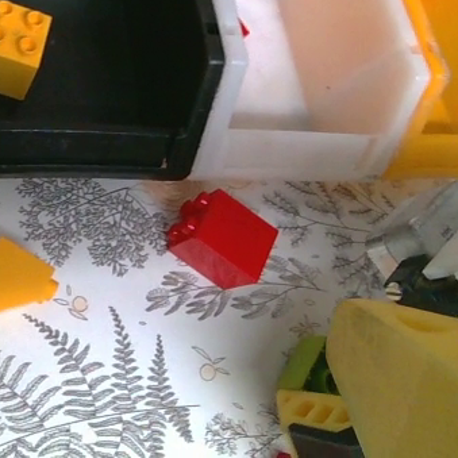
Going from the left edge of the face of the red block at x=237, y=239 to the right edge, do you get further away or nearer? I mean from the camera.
Further away.
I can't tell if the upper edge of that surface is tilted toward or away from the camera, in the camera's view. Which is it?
Away from the camera.
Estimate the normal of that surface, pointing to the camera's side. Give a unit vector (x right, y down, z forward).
[0.51, -0.23, -0.83]
